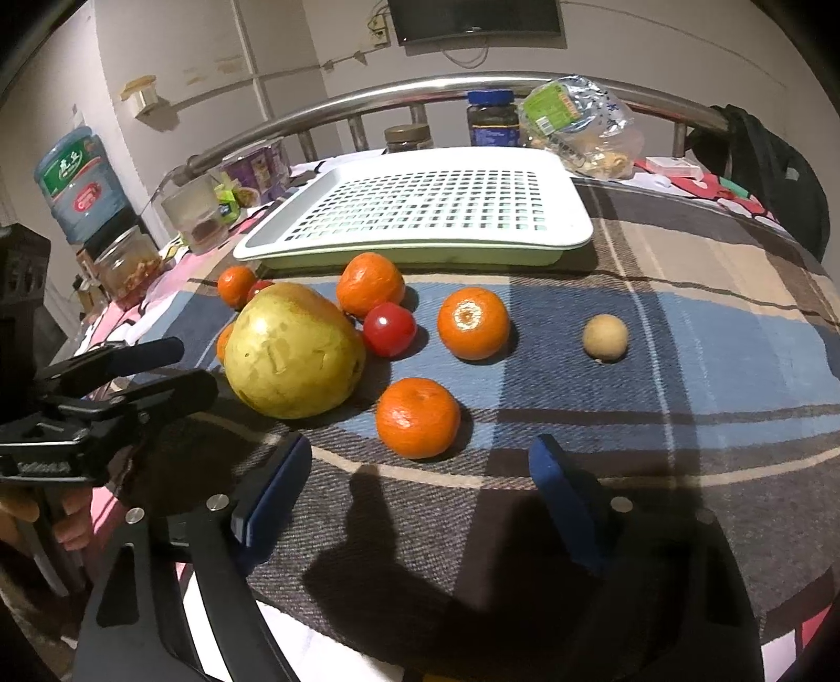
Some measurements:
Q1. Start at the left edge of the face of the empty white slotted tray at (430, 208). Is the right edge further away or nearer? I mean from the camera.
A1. Nearer.

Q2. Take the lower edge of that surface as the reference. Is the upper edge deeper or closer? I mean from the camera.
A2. Deeper.

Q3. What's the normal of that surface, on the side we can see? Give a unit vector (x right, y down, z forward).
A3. [-0.16, -0.68, -0.72]

